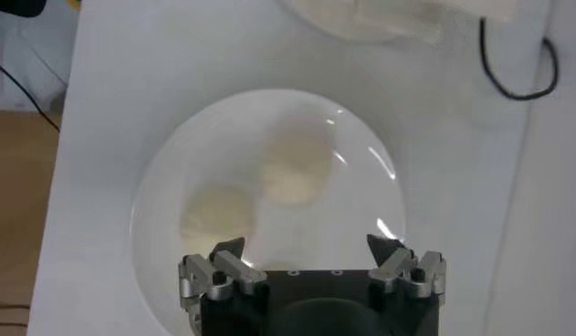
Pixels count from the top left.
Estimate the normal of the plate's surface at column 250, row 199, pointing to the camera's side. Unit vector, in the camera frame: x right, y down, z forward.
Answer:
(0.26, 0.08, -0.96)
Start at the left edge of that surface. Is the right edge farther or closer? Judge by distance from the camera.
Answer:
farther
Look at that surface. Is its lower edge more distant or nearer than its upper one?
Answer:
more distant
